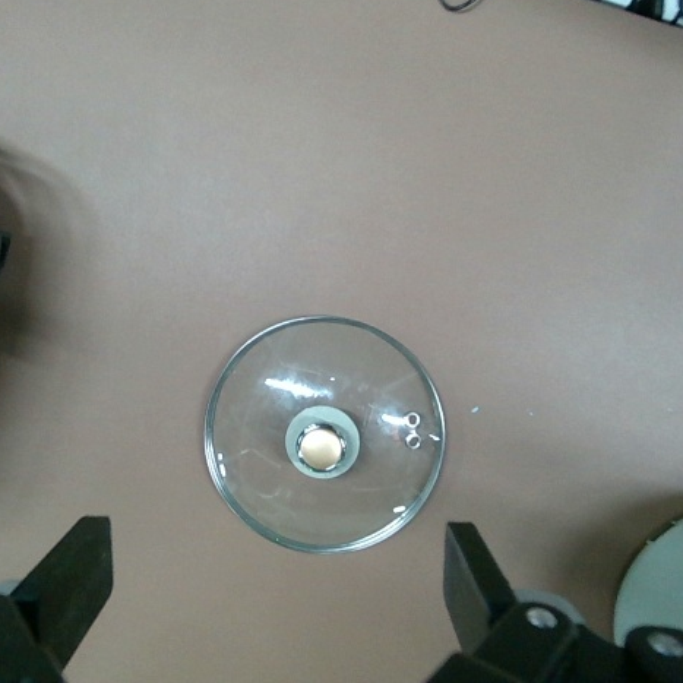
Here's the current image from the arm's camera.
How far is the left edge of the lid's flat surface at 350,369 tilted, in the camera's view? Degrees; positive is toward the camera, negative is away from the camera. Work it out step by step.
Normal (right, down, forward): (-0.01, 0.05, -1.00)
Result: 0
